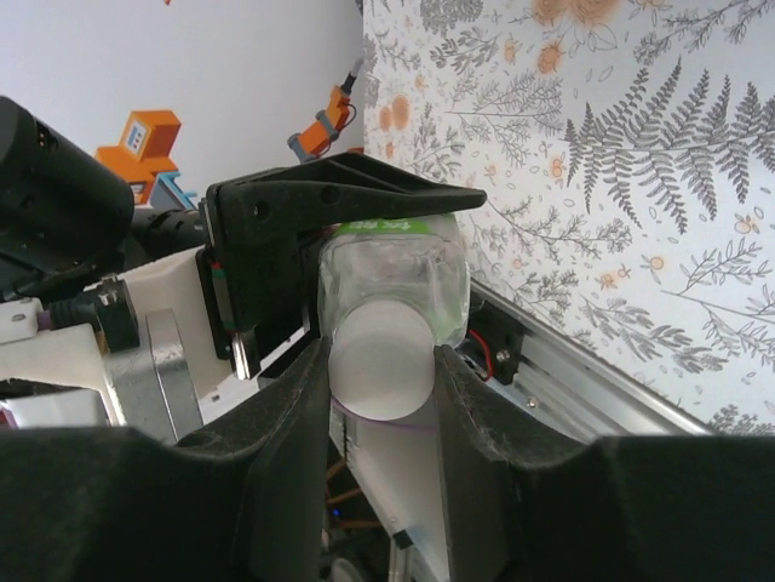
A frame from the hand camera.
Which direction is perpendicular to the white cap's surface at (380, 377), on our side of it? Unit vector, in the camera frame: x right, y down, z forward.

(0.05, 0.28, -0.96)

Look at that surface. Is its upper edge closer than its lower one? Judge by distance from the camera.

yes

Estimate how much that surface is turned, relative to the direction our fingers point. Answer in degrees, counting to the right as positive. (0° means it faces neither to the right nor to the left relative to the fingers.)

4

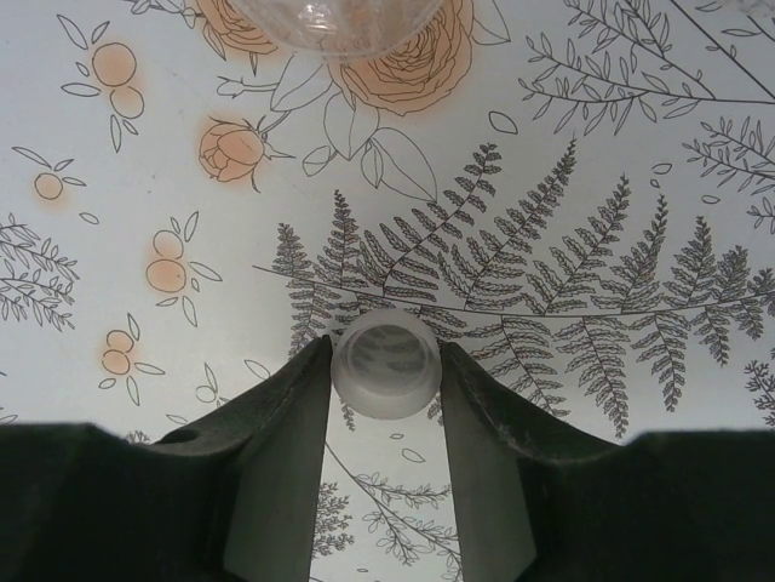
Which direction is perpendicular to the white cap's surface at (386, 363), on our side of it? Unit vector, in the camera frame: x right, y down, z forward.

(-0.04, 0.01, -1.00)

